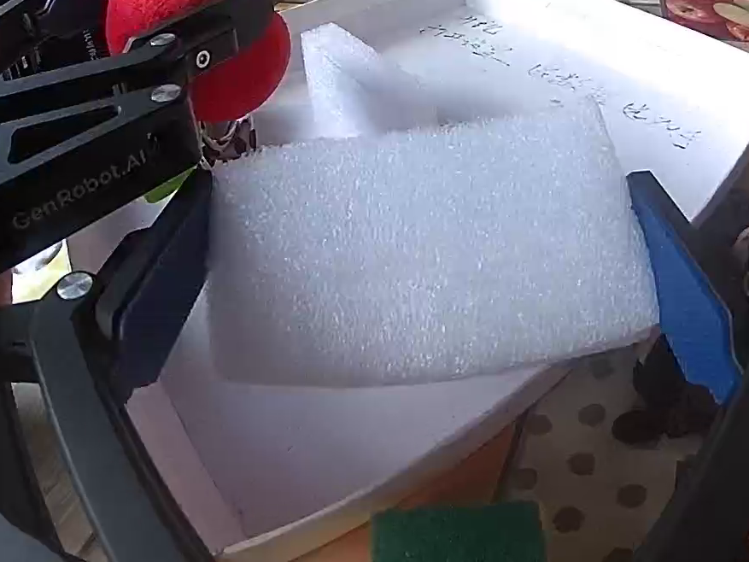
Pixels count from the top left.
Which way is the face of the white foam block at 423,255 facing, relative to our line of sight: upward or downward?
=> Up
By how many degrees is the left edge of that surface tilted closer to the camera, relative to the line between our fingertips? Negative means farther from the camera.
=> -4
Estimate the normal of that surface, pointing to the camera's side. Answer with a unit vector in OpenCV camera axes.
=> x=-0.15, y=-0.14, z=-0.98
